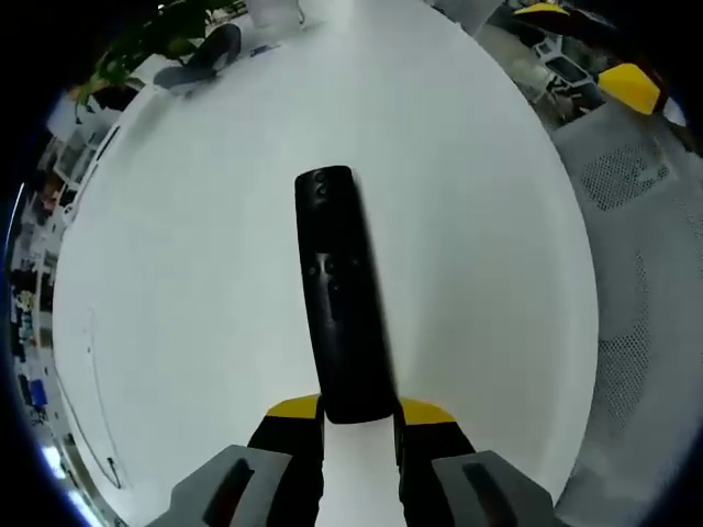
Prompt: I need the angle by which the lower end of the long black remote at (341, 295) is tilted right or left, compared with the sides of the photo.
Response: right by 6°

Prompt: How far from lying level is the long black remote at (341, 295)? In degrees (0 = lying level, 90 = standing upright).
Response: 0°

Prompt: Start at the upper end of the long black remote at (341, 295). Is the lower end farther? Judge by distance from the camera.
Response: no

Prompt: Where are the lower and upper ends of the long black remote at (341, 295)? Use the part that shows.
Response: (358, 423) and (330, 166)

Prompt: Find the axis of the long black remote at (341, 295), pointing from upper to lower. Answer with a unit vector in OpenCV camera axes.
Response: [0.11, 0.96, -0.25]

